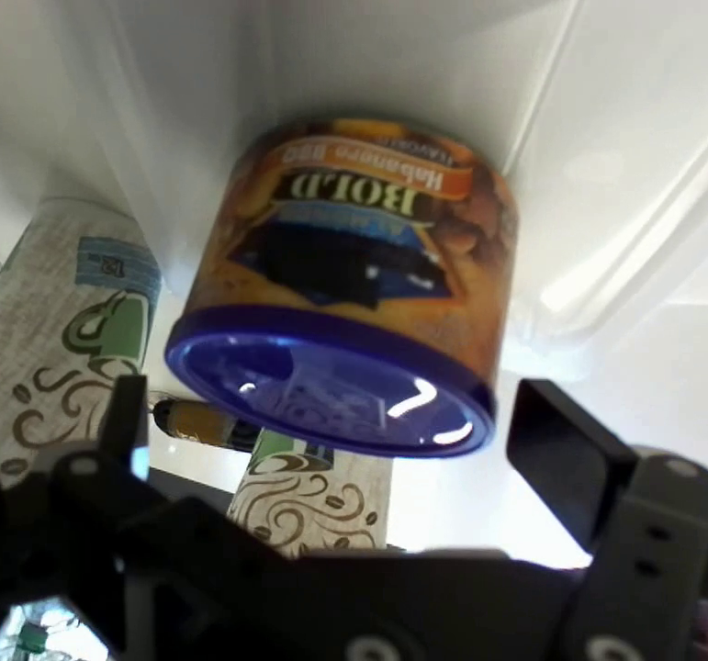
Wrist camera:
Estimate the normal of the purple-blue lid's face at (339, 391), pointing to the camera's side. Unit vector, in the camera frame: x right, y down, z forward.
x=-0.21, y=0.87, z=-0.45
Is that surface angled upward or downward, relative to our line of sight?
Down.
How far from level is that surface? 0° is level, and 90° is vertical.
1 degree.
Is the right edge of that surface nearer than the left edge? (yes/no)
Yes.
